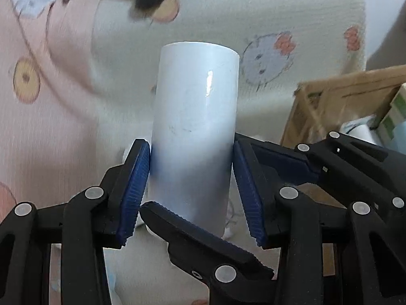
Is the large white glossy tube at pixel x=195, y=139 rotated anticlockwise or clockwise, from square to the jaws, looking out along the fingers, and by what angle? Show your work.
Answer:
Ends: upper x=203, y=42; lower x=185, y=234
Axis, lower to upper (right, down, forward): [0.09, -0.98, -0.16]
Fingers: [-0.04, -0.52, 0.85]
Result: 5 degrees clockwise.
